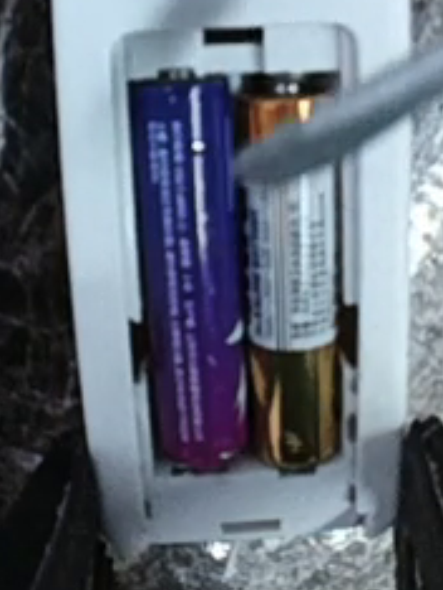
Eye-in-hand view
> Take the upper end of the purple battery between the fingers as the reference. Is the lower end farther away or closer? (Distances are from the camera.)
Farther away.
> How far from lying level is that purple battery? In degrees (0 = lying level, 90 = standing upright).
3°.
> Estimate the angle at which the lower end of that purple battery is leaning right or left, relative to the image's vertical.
4° right.
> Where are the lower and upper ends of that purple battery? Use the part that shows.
205,470 and 179,73
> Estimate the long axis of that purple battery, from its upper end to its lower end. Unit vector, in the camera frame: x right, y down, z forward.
(0.05, 0.92, 0.39)
